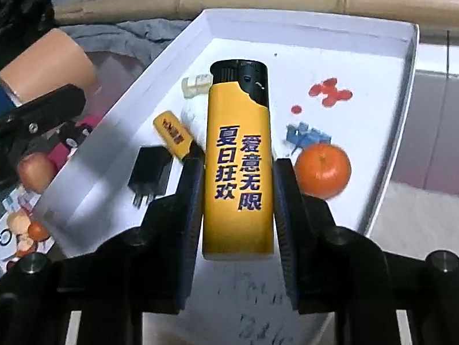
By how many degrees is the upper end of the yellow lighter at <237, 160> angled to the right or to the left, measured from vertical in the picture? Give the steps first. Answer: Ends: upper <237, 59>; lower <237, 260>
Result: 0 degrees
